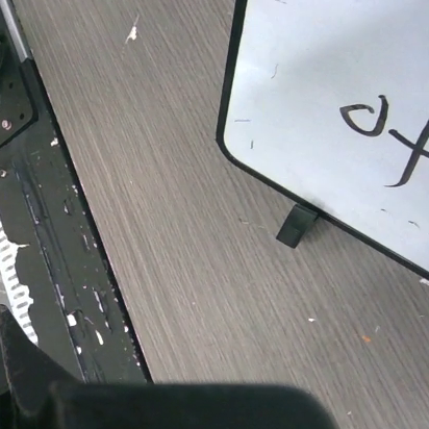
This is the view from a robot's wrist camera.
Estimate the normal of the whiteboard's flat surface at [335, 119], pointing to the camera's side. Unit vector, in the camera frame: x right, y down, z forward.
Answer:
x=-0.66, y=0.58, z=-0.47
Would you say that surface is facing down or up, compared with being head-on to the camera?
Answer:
down
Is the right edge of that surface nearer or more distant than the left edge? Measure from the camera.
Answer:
nearer
